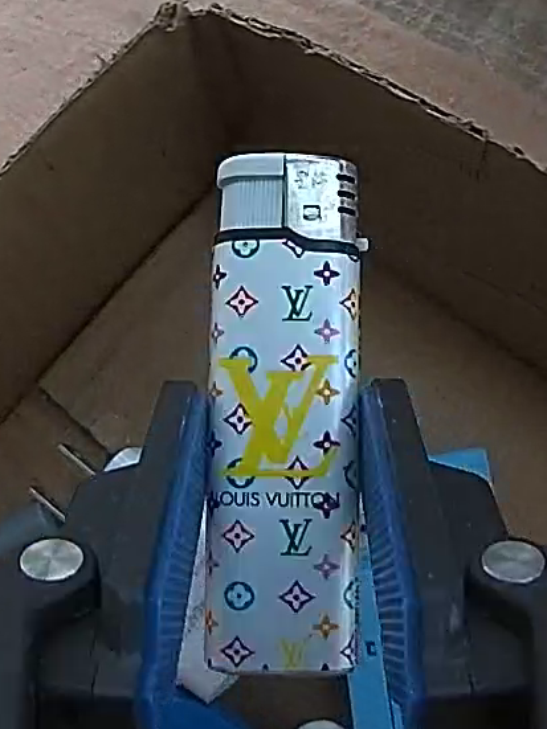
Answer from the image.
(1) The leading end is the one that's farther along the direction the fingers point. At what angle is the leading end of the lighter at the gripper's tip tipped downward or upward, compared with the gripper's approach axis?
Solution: 58 degrees up
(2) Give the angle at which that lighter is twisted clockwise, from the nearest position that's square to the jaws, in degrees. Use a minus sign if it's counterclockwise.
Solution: 1
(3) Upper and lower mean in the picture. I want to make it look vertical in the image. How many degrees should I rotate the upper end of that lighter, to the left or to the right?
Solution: Turn it 1 degree left
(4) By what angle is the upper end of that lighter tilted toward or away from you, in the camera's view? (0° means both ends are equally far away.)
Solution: 2 degrees away
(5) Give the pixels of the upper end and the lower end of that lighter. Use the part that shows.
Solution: <291, 154> and <281, 674>
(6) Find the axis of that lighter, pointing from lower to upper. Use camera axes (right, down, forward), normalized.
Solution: (0.02, -1.00, 0.09)
